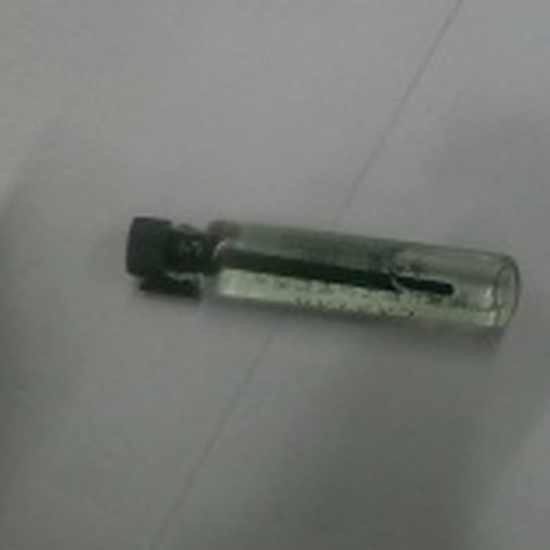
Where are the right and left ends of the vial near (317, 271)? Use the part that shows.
(517, 293) and (127, 250)
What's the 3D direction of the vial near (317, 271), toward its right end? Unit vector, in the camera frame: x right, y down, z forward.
[0.99, 0.11, 0.08]
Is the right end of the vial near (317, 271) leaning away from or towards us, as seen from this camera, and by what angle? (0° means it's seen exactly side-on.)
Away by 8 degrees
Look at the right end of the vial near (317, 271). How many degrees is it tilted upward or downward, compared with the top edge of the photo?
Down by 6 degrees
